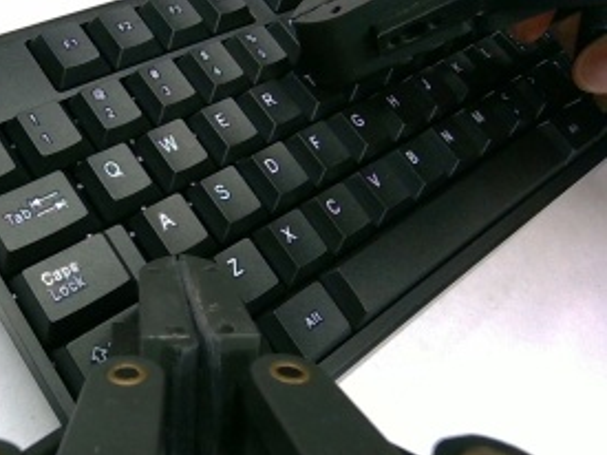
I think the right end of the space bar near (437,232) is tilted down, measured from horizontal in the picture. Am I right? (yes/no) No
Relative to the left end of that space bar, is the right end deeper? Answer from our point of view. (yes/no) Yes
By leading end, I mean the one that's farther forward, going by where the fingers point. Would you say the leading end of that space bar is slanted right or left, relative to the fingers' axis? Right
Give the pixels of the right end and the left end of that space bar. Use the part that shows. (563,135) and (337,309)
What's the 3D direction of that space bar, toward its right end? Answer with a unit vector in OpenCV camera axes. [0.63, -0.42, 0.65]
